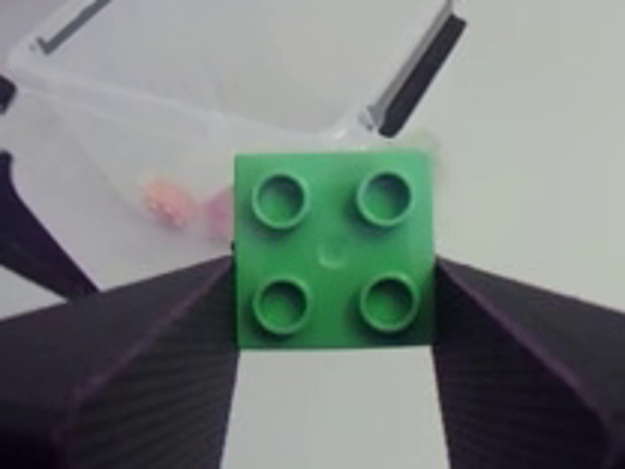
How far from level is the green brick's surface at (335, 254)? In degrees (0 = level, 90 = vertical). 39°
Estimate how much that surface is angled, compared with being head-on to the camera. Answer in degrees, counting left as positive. 0
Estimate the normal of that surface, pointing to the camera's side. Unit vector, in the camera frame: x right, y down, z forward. (-0.04, -0.01, -1.00)
